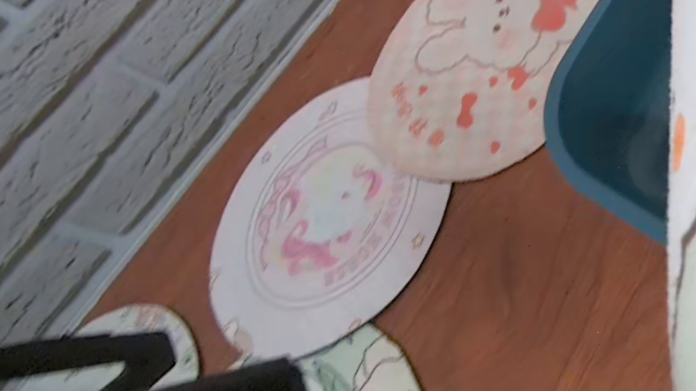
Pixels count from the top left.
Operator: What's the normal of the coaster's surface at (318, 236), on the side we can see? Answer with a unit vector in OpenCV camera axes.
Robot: (-0.68, -0.36, -0.64)
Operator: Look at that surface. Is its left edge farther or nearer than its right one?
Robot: farther
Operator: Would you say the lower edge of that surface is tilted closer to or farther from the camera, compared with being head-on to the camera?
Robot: closer to the camera
